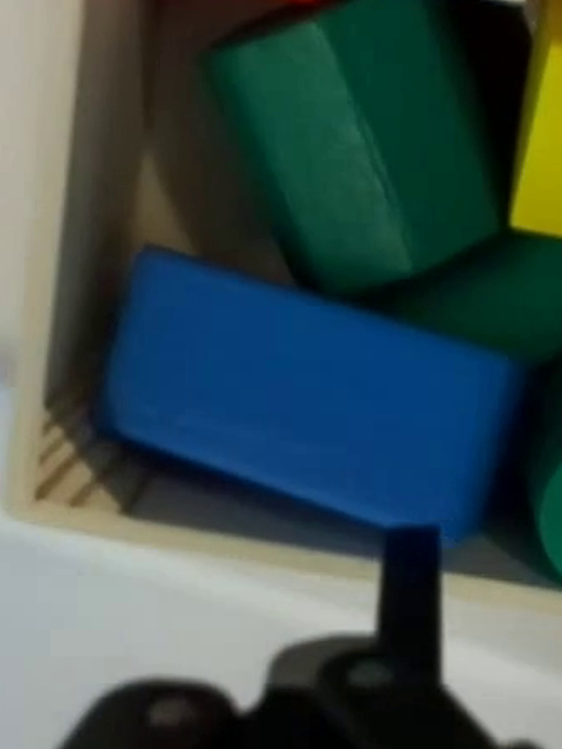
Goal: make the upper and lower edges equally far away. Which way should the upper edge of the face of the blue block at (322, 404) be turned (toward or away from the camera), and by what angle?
turn it away from the camera by 10 degrees

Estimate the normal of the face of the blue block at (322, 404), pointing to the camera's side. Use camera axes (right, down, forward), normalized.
x=-0.12, y=0.15, z=-0.98

